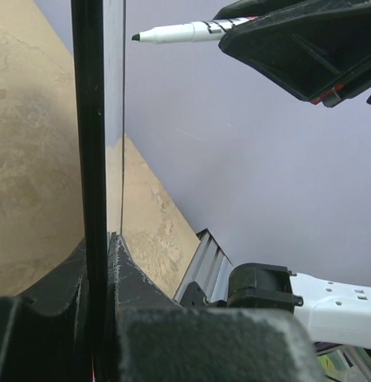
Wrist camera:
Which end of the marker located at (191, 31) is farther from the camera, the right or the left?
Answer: Right
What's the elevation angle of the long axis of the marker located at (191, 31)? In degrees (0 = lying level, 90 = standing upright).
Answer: 43°
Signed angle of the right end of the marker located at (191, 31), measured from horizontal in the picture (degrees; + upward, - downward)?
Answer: 8
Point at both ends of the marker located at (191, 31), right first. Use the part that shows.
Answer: (256, 23) and (132, 39)
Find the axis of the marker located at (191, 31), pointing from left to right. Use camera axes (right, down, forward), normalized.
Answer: x=0.89, y=-0.24, z=0.40
